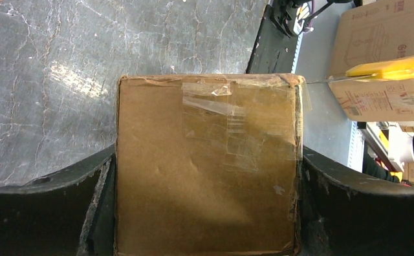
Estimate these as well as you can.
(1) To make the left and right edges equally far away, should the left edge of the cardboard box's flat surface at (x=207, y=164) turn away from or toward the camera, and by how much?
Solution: 0 degrees
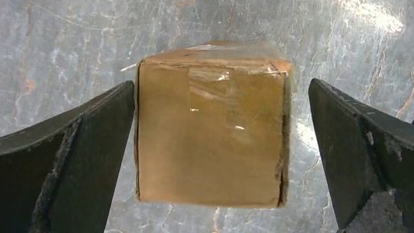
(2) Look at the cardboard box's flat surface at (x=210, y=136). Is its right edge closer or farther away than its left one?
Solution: closer
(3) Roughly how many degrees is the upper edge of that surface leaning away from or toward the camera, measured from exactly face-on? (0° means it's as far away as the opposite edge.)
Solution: 22 degrees toward
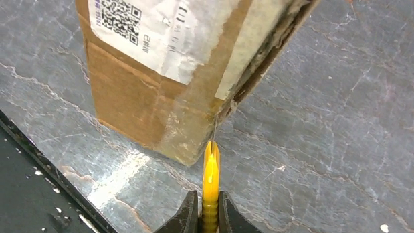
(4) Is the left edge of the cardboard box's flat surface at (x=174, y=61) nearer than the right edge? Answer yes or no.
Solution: no
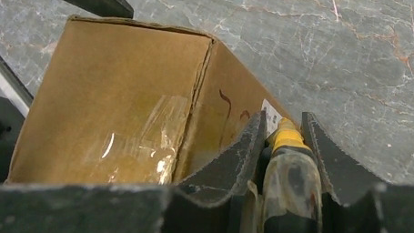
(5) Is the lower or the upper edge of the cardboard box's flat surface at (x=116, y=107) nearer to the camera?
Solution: lower
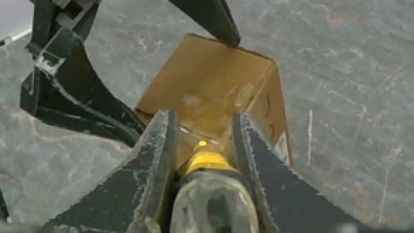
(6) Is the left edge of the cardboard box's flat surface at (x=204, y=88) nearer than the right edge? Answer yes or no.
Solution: no
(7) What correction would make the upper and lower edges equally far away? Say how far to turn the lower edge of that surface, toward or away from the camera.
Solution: turn it 39 degrees away from the camera
